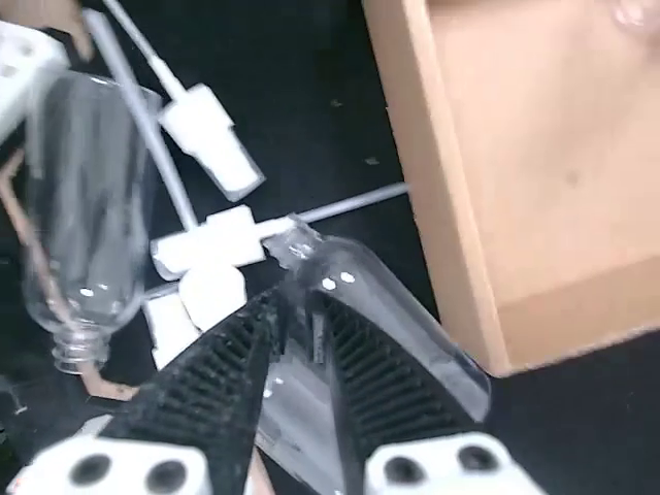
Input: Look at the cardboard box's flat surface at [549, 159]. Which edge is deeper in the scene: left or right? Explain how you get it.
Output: Normal (right, down, forward): [0.14, 0.17, -0.98]
Result: the right edge
